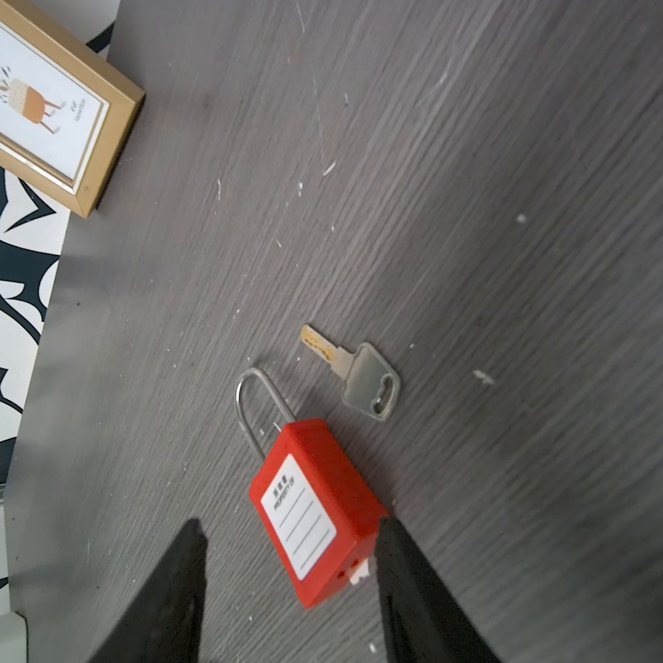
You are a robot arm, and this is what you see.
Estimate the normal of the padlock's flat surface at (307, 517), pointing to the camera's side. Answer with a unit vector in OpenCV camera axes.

[-0.68, -0.03, -0.73]

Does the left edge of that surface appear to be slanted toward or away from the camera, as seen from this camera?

Away from the camera

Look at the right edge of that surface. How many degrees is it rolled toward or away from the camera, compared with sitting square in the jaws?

49 degrees toward the camera

